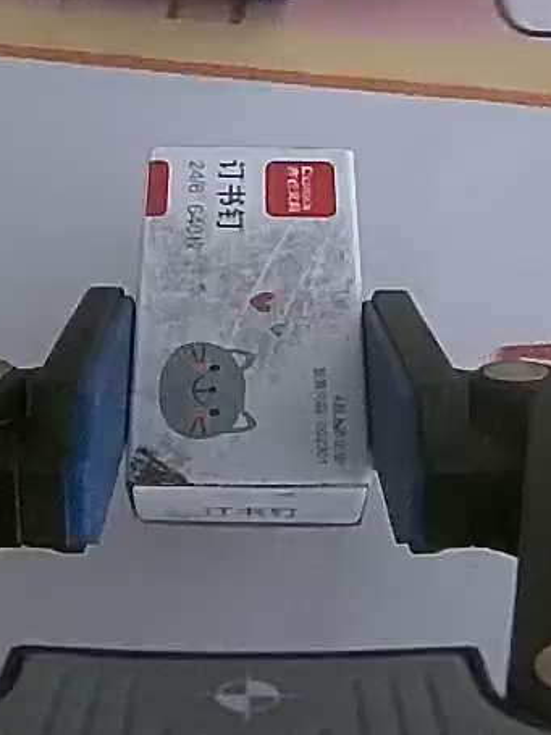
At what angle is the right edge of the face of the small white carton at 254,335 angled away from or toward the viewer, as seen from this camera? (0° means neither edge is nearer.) toward the viewer by 3°
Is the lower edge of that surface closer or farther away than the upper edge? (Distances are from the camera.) closer
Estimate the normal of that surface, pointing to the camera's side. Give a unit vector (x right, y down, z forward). (-0.03, -0.48, -0.88)
